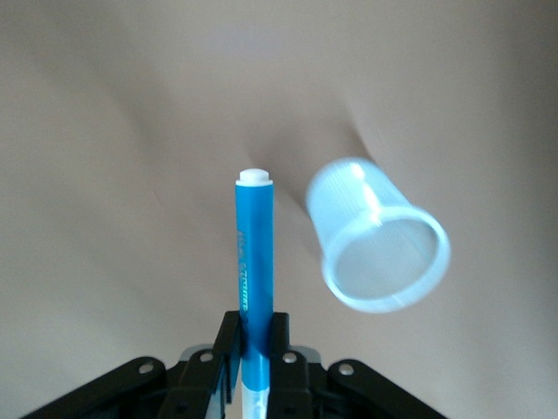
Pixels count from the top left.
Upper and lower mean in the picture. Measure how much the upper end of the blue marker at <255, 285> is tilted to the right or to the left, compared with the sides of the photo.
1° to the left
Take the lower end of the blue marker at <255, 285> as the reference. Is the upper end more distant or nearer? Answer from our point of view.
nearer
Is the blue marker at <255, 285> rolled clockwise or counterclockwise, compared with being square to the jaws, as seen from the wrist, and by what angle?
0°
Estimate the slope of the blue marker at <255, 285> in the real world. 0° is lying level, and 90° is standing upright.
17°
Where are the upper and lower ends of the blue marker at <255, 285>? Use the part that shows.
<252, 168> and <258, 418>
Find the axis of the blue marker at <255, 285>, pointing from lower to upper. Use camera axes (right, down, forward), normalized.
[0.00, -0.97, -0.23]
